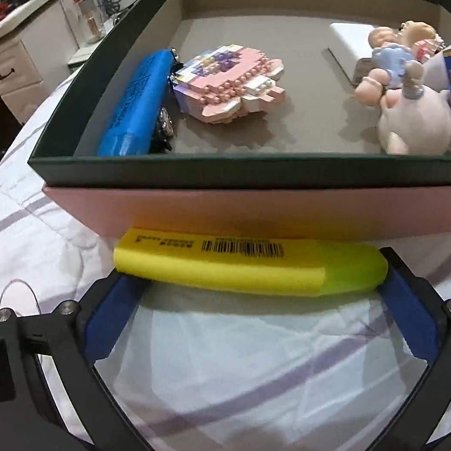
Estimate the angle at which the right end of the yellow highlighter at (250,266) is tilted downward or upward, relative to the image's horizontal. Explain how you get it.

Ends: right (387,267); left (114,248)
Result: 4° downward

